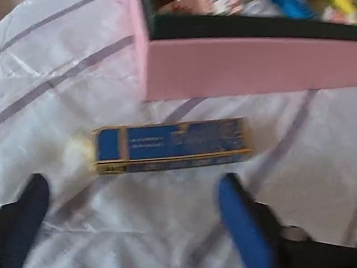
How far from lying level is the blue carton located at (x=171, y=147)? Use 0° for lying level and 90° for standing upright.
1 degree
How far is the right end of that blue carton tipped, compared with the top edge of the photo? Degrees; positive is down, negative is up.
-6
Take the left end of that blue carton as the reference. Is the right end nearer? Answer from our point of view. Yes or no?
No
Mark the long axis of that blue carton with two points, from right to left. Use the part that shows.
(x=250, y=138) and (x=92, y=153)
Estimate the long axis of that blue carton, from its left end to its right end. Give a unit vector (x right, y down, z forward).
[0.97, -0.09, 0.21]
